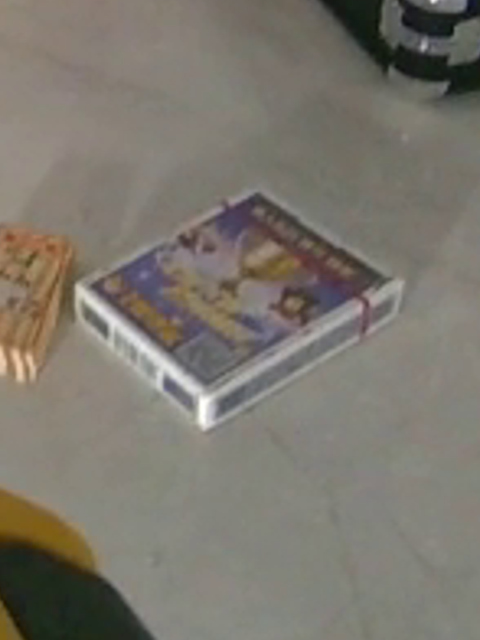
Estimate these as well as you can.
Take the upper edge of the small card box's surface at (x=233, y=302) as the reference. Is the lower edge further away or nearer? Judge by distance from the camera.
nearer

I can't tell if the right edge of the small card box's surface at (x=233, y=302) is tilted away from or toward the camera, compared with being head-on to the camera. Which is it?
away

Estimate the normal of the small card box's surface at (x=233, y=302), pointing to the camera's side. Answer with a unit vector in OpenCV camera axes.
[0.11, -0.66, -0.74]

